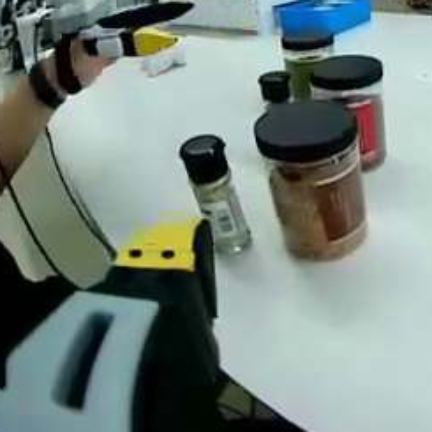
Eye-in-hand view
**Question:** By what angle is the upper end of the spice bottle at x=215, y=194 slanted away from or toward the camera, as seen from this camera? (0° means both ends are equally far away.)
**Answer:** toward by 33 deg

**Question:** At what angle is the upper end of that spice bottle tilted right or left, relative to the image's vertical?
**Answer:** left by 20 deg

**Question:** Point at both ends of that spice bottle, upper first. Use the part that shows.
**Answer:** x=197, y=136 and x=238, y=251

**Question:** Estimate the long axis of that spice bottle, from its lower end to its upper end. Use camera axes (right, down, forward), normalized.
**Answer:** [-0.27, -0.77, -0.58]

